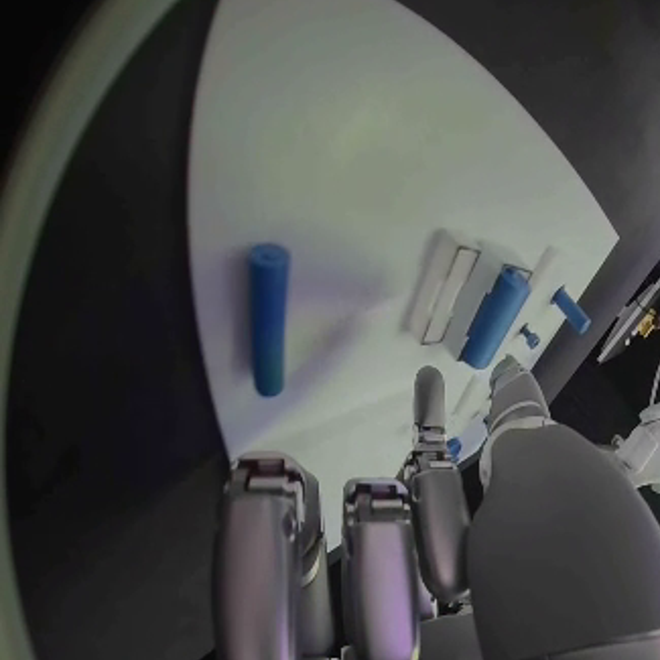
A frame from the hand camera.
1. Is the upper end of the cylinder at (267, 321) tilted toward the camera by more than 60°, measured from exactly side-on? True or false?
false
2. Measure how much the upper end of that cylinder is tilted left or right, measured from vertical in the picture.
right by 1°
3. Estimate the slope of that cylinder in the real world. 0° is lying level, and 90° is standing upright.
1°
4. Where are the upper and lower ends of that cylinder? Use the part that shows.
(271, 244) and (268, 395)
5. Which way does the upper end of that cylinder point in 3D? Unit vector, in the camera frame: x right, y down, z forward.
[0.14, -0.81, -0.57]
